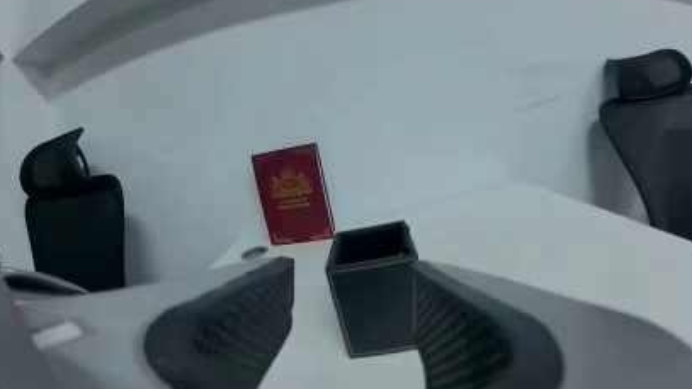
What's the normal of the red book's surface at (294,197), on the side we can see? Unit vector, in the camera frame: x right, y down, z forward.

[-0.11, 0.25, -0.96]

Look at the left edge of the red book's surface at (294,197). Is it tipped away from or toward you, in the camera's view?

Away

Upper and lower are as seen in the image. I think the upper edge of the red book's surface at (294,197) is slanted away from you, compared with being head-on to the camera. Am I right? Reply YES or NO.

NO

